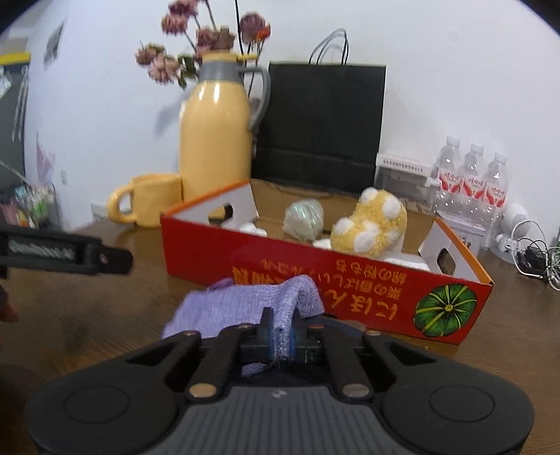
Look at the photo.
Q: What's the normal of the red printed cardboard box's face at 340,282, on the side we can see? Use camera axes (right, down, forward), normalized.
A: (-0.31, 0.34, -0.89)
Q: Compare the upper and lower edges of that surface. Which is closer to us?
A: Upper
